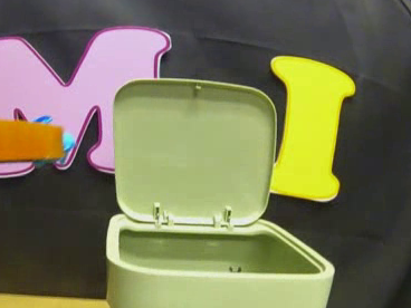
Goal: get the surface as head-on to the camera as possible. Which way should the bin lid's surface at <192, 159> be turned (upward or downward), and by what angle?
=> Turn it 9 degrees up
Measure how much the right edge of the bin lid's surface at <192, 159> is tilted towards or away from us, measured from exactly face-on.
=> 9 degrees away
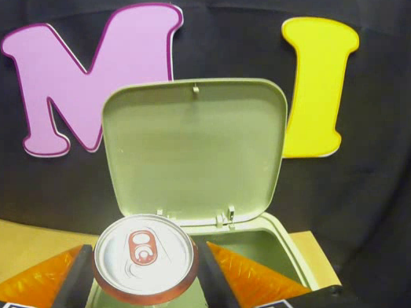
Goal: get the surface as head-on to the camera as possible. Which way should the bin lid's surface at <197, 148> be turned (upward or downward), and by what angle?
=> Turn it 25 degrees up
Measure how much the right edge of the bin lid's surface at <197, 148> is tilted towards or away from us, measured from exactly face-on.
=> 3 degrees away
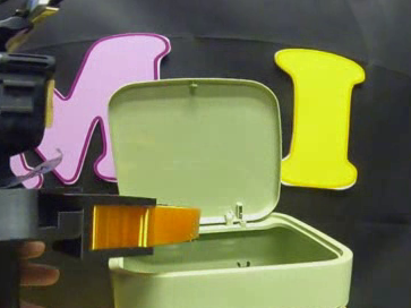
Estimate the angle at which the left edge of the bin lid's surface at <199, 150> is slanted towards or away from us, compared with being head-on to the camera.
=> 8 degrees towards
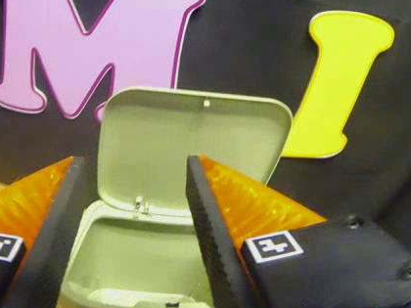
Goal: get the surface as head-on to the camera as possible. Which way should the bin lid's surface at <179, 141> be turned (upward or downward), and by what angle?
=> Turn it 33 degrees up
